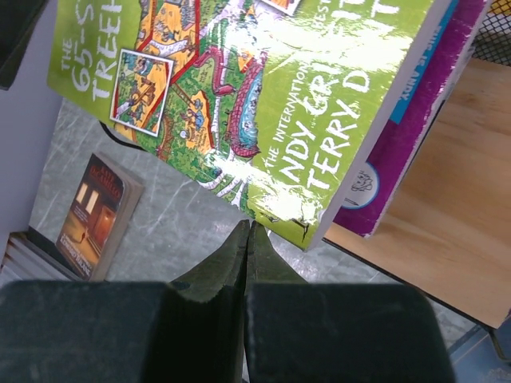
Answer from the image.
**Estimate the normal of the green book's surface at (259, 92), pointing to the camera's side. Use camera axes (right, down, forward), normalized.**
[-0.50, 0.09, -0.86]

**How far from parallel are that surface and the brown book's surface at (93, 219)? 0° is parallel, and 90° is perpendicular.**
9 degrees.

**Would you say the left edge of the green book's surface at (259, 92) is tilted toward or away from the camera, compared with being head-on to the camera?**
Away from the camera.

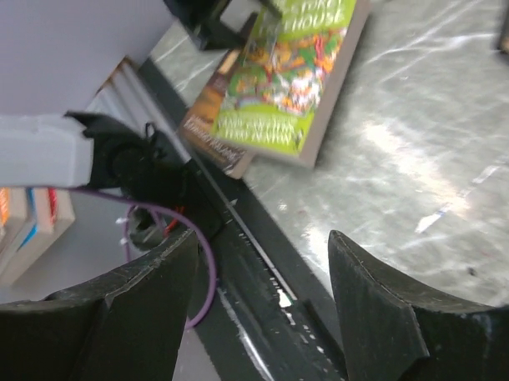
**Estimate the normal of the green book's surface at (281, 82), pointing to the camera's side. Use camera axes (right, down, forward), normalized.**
[-0.55, -0.23, -0.80]

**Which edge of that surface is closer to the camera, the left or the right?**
The right edge.

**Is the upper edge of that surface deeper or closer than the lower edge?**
Deeper.

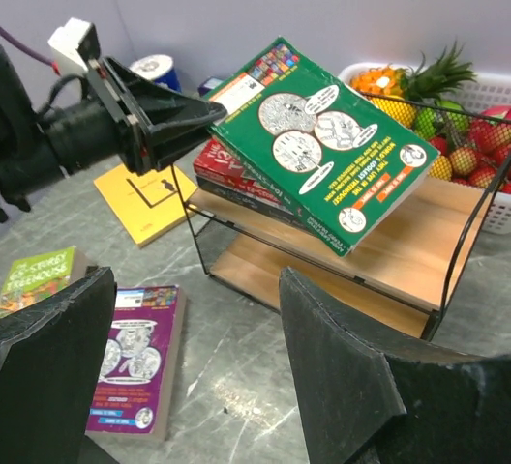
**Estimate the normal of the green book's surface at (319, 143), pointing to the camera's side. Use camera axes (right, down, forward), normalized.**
[0.05, -0.31, -0.95]

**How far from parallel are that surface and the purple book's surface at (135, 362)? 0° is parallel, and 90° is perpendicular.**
25 degrees.

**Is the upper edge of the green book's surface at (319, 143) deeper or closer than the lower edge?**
Deeper.

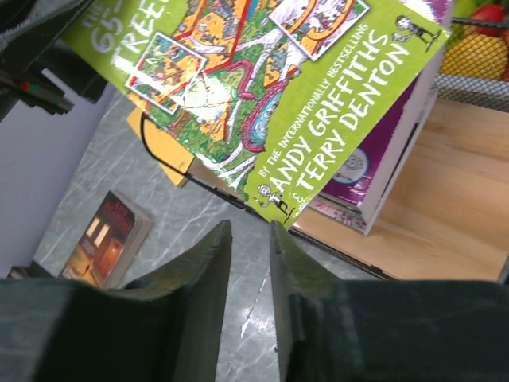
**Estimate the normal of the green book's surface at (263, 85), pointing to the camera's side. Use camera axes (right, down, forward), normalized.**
[-0.29, -0.02, -0.96]

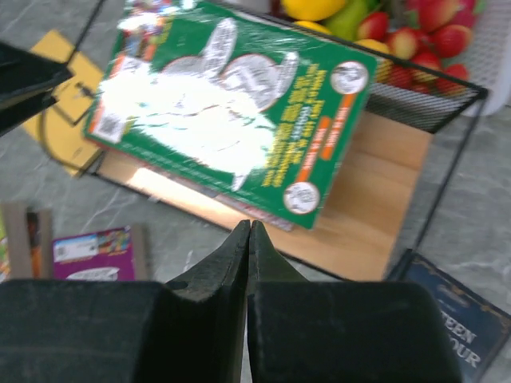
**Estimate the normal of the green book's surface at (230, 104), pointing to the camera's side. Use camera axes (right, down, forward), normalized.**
[-0.16, -0.02, -0.99]

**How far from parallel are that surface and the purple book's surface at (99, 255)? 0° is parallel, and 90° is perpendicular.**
6 degrees.

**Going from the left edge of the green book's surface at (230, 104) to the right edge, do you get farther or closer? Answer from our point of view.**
Closer.

